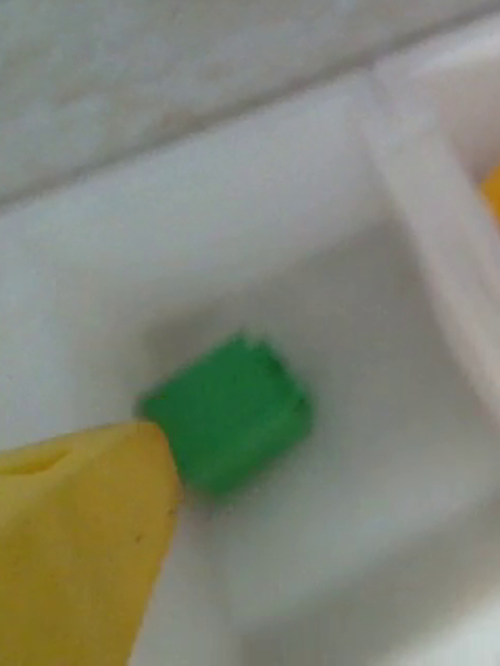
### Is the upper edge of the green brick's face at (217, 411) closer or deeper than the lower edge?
deeper

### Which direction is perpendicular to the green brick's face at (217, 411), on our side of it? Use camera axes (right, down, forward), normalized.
(-0.25, -0.36, -0.90)

